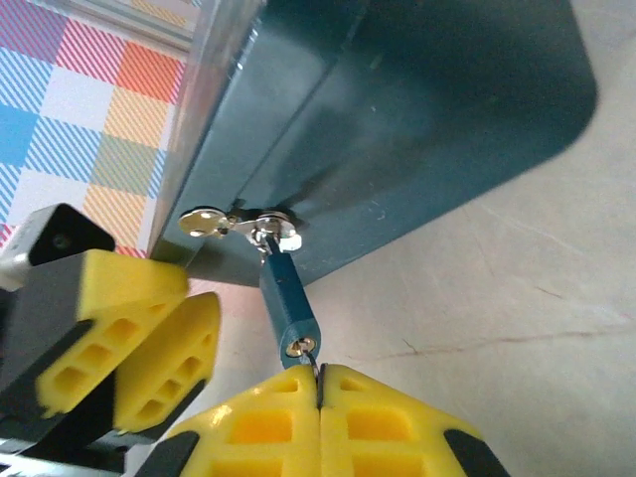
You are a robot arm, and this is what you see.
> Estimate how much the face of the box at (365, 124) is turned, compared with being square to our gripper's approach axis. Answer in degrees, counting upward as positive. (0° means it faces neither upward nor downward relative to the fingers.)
-42
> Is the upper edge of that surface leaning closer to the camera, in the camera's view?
Yes
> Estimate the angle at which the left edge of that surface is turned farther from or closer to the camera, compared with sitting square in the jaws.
1° closer
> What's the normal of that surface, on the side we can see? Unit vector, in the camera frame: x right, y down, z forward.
x=0.02, y=0.93, z=-0.38
